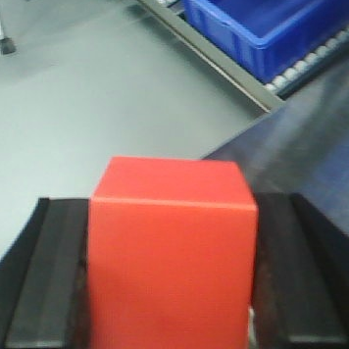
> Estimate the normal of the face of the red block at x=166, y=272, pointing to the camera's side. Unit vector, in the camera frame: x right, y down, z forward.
[0.04, 0.37, -0.93]
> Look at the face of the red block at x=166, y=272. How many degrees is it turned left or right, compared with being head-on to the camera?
Right by 2 deg.
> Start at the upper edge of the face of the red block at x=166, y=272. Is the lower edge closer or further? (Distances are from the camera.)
Further.
